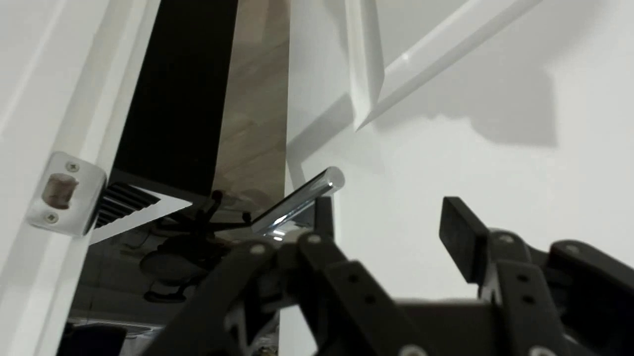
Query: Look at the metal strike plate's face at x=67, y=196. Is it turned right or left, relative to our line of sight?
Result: Right
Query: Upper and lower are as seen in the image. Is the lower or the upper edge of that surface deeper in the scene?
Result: Upper
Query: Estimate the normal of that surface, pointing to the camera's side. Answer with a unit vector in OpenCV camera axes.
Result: [0.83, -0.27, -0.50]
